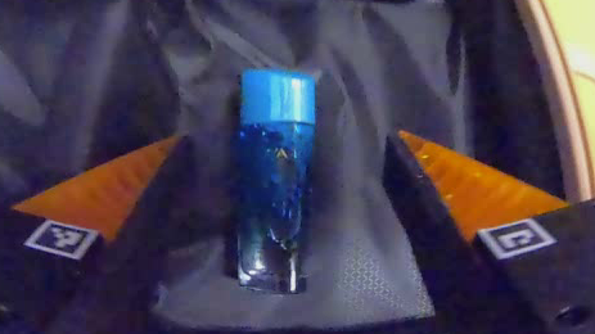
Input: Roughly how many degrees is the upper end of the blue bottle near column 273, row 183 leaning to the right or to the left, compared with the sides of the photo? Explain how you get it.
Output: Ends: upper column 278, row 70; lower column 268, row 292
Result: 2° right
